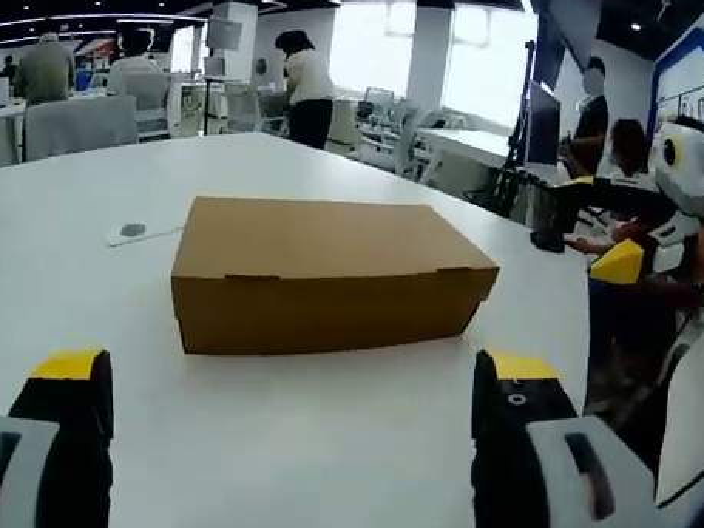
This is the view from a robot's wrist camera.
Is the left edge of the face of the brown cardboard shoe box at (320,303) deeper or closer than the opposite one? closer
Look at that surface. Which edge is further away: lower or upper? lower
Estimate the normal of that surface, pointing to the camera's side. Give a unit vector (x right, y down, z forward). [0.29, 0.59, -0.75]
